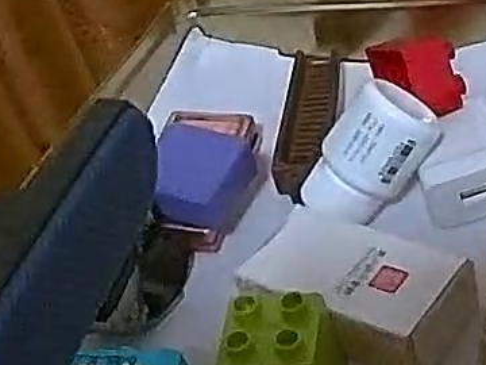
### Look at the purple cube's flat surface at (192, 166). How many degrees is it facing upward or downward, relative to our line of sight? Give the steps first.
Normal (right, down, forward): x=-0.23, y=-0.63, z=-0.74
Result: 42° upward

